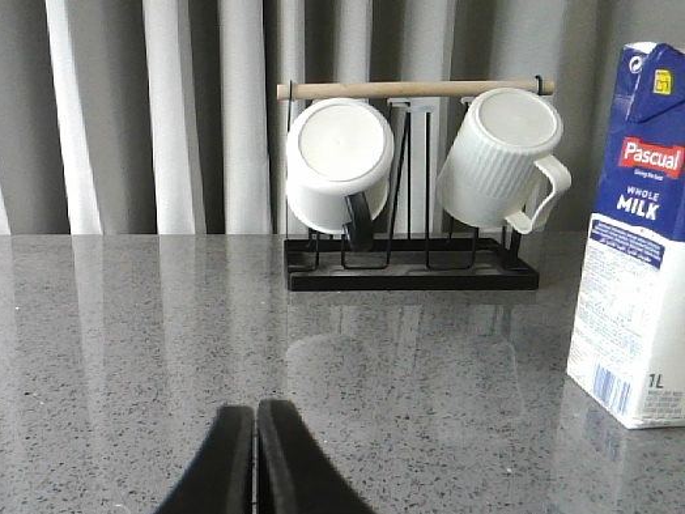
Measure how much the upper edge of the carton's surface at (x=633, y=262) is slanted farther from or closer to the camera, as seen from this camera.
Farther from the camera by 1°.

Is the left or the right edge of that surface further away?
The left edge.

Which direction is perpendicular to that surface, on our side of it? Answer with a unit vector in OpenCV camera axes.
(-0.97, 0.00, -0.24)

